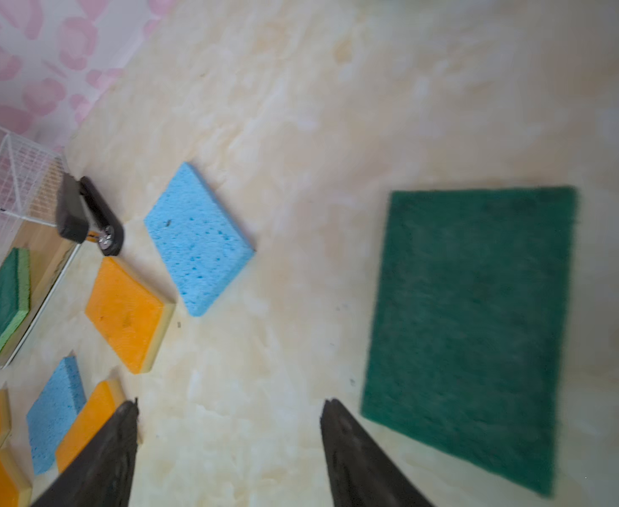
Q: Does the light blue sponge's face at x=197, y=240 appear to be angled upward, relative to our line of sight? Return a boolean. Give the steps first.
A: Normal (right, down, forward): (-0.36, -0.18, -0.92)
Result: True
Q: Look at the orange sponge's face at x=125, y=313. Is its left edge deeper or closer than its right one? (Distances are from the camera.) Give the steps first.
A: Normal (right, down, forward): (-0.34, -0.18, -0.92)
Result: Deeper
